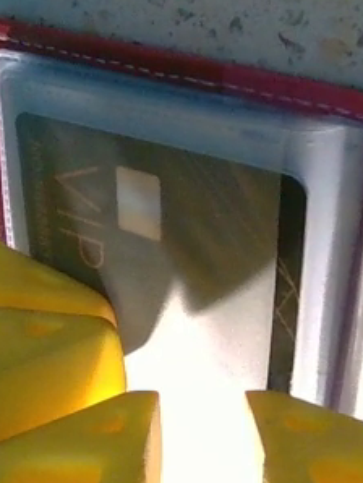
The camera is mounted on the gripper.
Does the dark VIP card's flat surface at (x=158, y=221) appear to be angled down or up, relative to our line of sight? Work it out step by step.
Normal (right, down, forward): (-0.57, 0.42, -0.71)
Result: down
